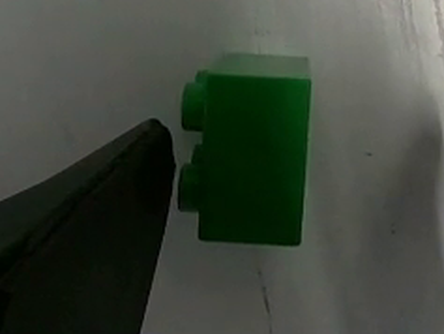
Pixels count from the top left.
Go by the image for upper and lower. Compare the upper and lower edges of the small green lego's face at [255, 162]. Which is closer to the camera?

upper

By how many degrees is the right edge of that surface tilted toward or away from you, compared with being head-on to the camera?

toward by 3 deg

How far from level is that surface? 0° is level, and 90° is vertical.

2 deg

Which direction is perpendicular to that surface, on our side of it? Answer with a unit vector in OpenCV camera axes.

(-0.09, 0.24, -0.97)

